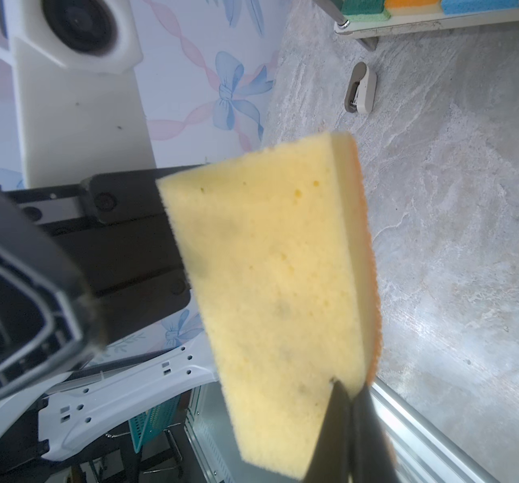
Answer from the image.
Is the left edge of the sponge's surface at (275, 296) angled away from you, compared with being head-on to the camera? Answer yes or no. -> Yes.
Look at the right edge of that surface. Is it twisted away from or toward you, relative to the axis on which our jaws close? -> Toward.
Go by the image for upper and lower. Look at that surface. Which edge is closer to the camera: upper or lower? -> Upper.
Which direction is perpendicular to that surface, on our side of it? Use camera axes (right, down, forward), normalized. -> (-0.58, 0.26, -0.77)
